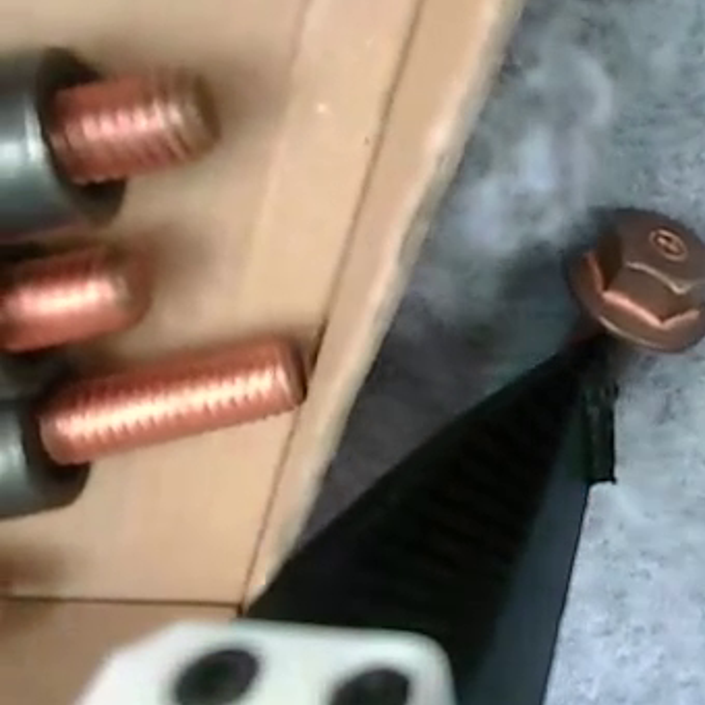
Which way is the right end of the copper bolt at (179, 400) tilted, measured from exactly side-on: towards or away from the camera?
Towards.
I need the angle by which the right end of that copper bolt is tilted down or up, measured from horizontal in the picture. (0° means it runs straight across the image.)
Up by 14°.
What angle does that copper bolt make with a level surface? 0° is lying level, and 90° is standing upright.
5°.
